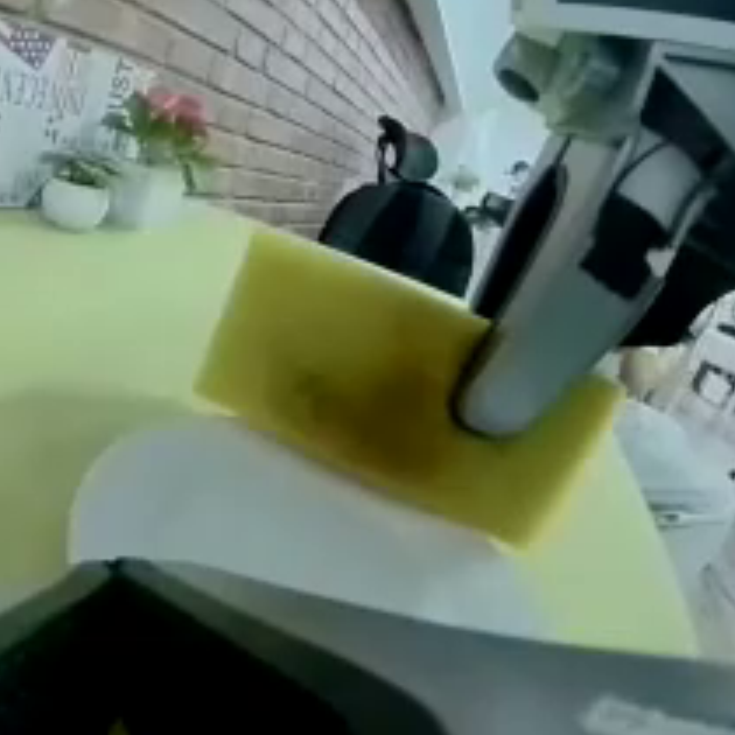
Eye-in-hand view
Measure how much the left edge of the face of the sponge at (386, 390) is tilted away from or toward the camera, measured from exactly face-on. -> 1 deg away from the camera
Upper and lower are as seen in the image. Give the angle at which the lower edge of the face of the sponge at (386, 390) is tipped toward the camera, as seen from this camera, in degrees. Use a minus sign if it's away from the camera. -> -17
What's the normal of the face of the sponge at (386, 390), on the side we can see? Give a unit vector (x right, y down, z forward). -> x=-0.05, y=0.26, z=-0.96
